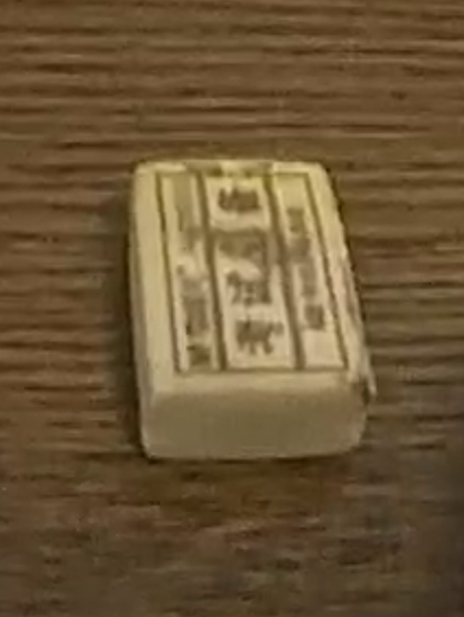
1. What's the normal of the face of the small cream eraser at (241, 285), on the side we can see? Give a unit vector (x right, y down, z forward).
[0.10, -0.63, -0.77]
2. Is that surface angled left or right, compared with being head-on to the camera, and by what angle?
right by 8 degrees
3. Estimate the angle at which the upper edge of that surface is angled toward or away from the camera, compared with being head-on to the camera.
away by 40 degrees
